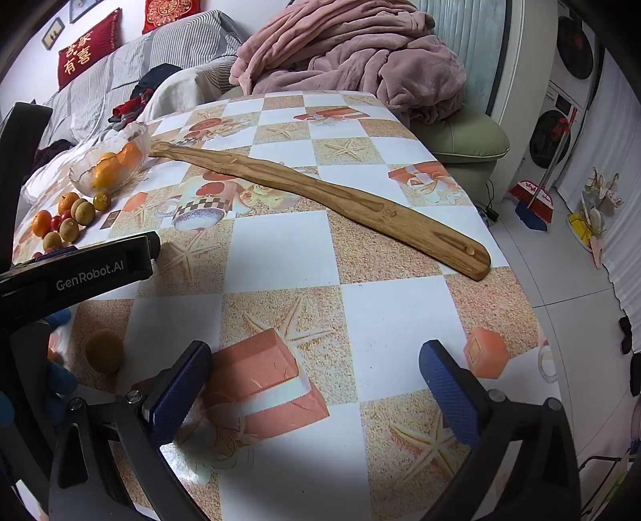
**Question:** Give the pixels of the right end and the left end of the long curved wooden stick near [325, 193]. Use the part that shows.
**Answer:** [490, 267] and [151, 147]

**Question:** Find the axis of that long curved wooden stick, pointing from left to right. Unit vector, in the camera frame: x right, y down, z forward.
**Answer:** (0.85, 0.41, -0.32)

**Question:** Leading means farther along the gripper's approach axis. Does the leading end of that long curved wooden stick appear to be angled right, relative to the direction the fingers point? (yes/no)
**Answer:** no

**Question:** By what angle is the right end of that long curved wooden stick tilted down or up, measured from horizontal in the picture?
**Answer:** down by 20 degrees

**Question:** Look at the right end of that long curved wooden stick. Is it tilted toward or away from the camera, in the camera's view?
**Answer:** toward

